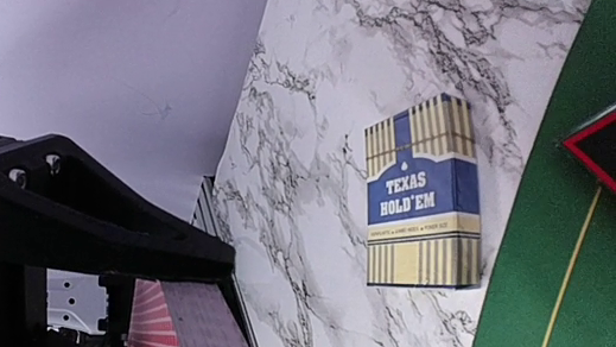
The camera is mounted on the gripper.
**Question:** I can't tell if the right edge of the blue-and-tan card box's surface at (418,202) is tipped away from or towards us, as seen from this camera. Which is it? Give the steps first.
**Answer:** Normal (right, down, forward): [-0.86, -0.12, -0.50]
Result: towards

